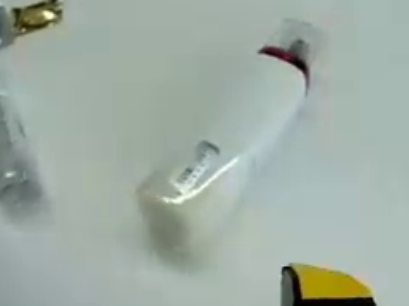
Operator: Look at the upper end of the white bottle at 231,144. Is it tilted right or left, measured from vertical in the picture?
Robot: Right.
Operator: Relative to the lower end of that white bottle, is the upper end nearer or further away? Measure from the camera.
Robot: Further away.
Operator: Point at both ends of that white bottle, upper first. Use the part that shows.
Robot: 297,36 and 156,246
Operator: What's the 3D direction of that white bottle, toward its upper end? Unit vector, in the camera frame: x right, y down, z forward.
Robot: x=0.53, y=-0.73, z=0.44
